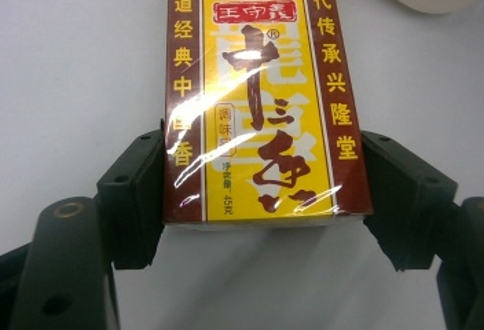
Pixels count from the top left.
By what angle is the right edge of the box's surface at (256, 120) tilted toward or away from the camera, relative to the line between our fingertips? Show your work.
Normal (right, down, forward): (0.02, -0.29, -0.96)
Line between the fingertips: (1.00, 0.00, 0.00)
Result: 1 degree away.
